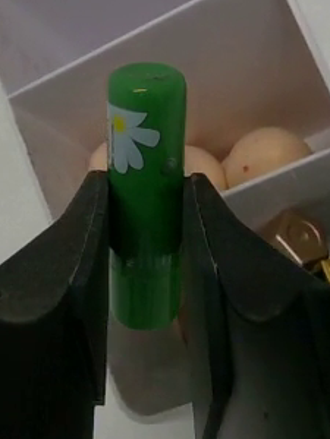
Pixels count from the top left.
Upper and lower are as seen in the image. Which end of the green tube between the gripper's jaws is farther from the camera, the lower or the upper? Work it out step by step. Ends: lower (143, 328); upper (148, 63)
Axis, upper to lower (right, down, forward): x=-0.03, y=0.88, z=0.47
Result: lower
